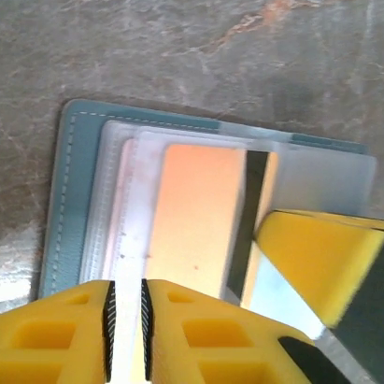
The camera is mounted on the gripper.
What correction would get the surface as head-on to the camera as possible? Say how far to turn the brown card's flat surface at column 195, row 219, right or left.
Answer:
turn it 41 degrees left
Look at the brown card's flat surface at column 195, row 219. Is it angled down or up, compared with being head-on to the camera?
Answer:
down
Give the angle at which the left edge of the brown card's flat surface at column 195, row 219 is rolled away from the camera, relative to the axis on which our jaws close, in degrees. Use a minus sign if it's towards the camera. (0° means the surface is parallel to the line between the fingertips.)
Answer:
-30
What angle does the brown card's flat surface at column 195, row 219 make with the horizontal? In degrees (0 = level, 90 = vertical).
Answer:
5 degrees
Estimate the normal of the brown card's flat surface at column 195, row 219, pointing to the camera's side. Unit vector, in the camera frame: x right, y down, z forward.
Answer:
[0.63, 0.23, -0.75]
